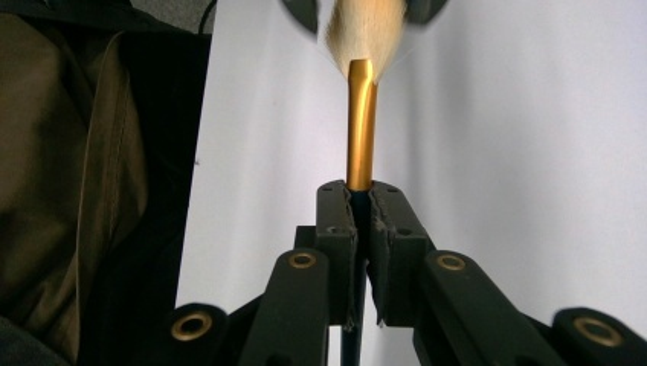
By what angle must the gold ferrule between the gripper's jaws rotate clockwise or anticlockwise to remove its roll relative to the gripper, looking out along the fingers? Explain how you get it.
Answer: Ends: lower [359, 190]; upper [364, 60]
Axis, upper to lower (right, down, forward): (0.00, 0.94, 0.33)
Fingers: (-0.01, -0.31, 0.95)
Result: 0°
